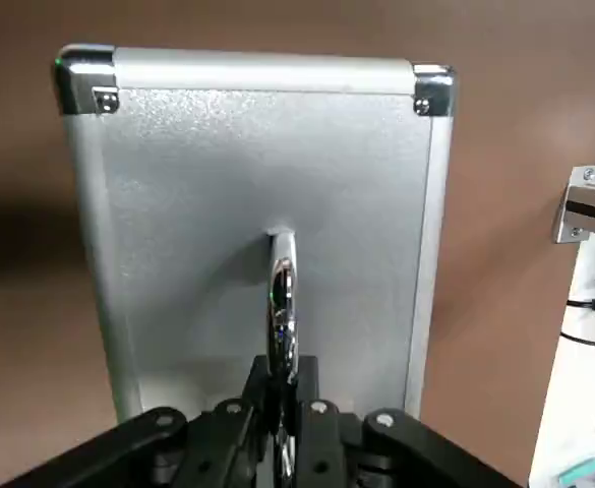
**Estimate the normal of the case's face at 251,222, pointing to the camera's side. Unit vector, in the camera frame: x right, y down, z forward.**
x=0.21, y=0.26, z=-0.94

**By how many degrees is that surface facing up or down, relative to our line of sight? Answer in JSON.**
{"direction": "down", "degrees": 12}

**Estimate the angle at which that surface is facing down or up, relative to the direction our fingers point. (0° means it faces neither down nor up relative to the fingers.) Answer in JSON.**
{"direction": "down", "degrees": 9}

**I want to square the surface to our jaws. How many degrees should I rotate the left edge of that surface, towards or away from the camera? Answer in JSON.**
{"turn": "away", "degrees": 15}

